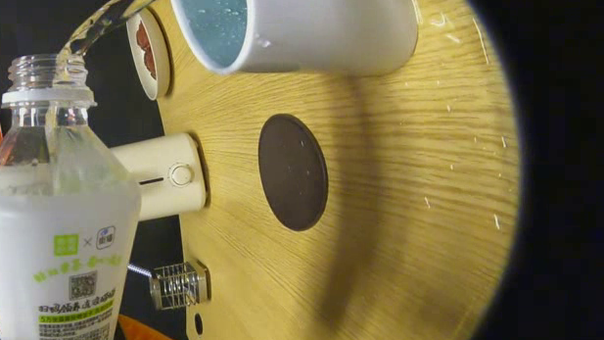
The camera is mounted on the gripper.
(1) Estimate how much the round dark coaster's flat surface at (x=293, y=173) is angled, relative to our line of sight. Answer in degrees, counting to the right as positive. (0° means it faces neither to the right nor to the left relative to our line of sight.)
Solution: -54
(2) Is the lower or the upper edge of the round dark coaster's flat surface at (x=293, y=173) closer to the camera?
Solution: Upper.
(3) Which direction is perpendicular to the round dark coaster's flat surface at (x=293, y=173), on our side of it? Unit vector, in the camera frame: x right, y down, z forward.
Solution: (-0.78, 0.16, -0.60)
